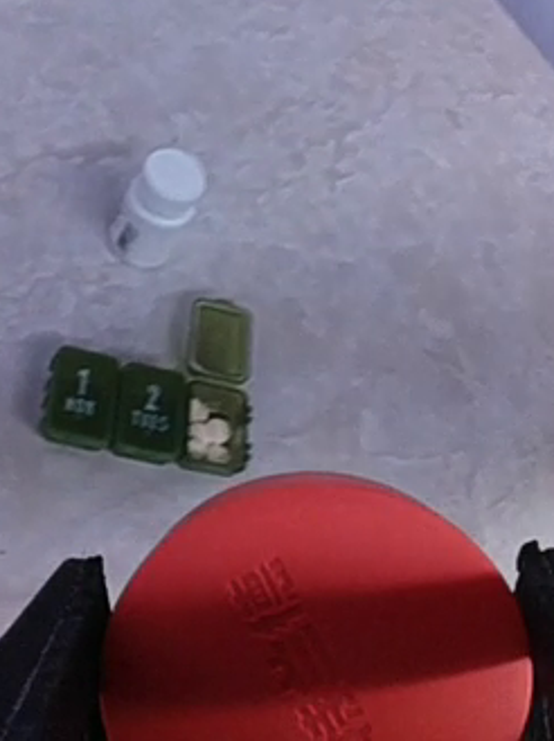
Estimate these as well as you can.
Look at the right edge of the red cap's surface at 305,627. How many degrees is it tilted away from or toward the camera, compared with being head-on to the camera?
toward the camera by 1°
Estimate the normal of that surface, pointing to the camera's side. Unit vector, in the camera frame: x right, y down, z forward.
x=-0.04, y=-0.13, z=-0.99
